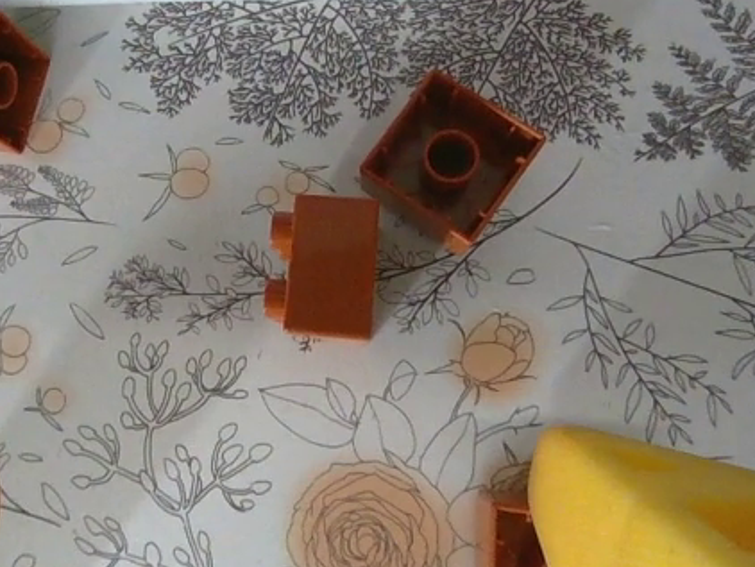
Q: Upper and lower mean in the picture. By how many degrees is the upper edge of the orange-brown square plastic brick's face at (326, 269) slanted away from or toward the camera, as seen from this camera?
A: Away from the camera by 7°.
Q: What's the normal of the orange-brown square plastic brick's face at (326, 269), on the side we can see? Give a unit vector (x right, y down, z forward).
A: [0.01, -0.11, -0.99]
